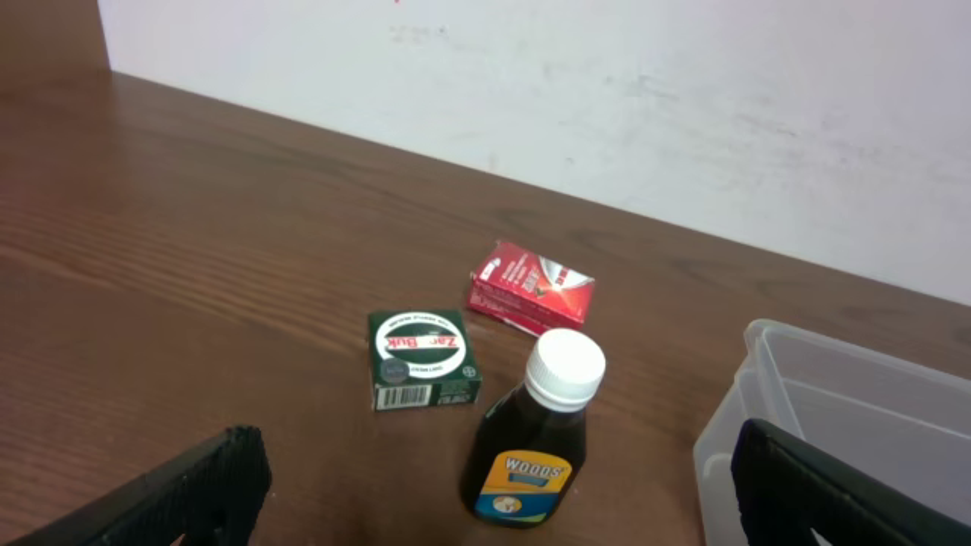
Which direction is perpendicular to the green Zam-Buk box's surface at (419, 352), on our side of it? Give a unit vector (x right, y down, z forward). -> (0.22, -0.75, -0.63)
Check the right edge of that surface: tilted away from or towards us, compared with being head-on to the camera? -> away from us
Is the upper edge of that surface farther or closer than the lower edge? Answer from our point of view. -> farther
